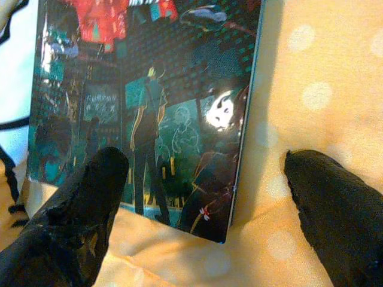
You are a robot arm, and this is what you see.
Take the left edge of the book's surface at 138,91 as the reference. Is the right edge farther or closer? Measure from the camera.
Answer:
closer
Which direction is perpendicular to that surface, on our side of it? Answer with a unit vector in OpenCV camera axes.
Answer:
[-0.49, 0.02, -0.87]
